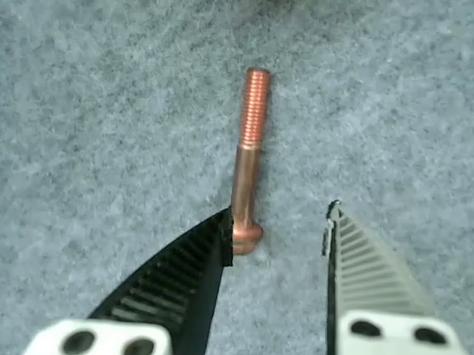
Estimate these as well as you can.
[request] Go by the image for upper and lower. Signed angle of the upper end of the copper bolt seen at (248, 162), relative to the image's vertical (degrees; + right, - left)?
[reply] 6
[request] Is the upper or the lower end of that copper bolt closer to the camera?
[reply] the upper end
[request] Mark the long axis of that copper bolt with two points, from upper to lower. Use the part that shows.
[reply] (257, 68) and (239, 255)
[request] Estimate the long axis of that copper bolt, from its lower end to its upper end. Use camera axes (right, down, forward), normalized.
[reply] [0.08, -0.95, -0.31]
